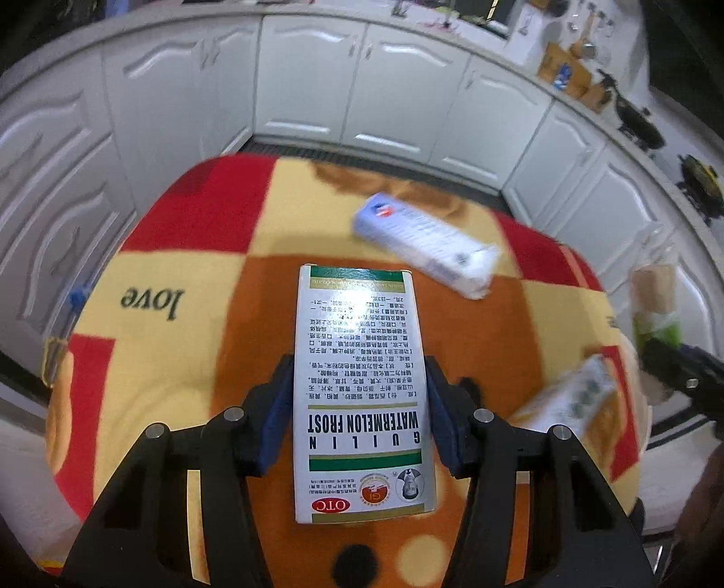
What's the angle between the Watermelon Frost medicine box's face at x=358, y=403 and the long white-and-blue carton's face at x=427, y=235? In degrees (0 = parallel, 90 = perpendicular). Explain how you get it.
Normal (right, down, forward): [0.18, -0.48, -0.86]
Other normal: [0.19, -0.51, -0.84]
Result: 2°.
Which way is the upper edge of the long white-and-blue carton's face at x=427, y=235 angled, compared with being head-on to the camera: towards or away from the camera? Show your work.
Normal (right, down, forward): [0.19, -0.51, -0.84]
Result: Away from the camera.
